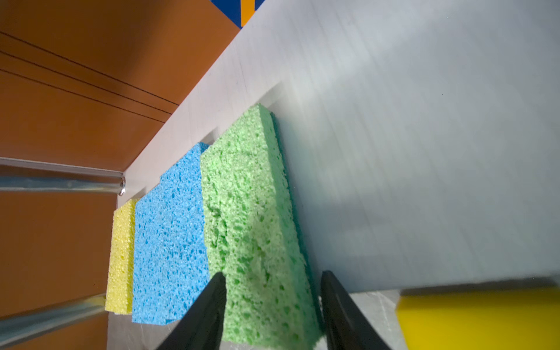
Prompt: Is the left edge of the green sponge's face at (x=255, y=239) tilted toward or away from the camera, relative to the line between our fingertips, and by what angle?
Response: Away from the camera by 41°

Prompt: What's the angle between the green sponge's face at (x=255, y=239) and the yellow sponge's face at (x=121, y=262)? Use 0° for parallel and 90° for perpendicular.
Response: 2°

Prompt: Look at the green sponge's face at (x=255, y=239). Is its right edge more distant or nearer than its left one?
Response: Nearer

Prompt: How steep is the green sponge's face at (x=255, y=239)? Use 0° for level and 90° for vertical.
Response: 2°

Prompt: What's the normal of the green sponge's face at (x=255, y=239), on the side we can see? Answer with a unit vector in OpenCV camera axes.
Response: x=-0.62, y=-0.11, z=-0.77

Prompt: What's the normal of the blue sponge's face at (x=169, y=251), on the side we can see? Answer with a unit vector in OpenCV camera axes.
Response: x=-0.62, y=-0.10, z=-0.78

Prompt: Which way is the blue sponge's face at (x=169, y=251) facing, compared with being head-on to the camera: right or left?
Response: Left

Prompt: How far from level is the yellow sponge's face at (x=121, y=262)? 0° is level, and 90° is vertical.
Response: 1°

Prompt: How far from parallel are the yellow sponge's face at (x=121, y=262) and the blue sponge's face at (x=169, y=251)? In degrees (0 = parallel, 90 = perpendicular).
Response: 2°

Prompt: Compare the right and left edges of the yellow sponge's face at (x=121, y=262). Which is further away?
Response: The left edge

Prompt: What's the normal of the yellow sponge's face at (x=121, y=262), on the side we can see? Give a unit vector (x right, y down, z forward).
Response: x=-0.59, y=-0.12, z=-0.80

